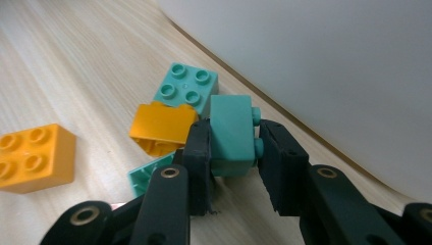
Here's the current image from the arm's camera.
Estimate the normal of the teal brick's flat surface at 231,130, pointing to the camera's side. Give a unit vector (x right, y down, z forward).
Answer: [-0.03, -0.35, -0.94]
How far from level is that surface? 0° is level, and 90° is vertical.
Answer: 6°
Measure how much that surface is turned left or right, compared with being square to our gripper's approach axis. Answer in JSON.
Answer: {"direction": "left", "degrees": 3}
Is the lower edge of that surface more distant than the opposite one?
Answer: no
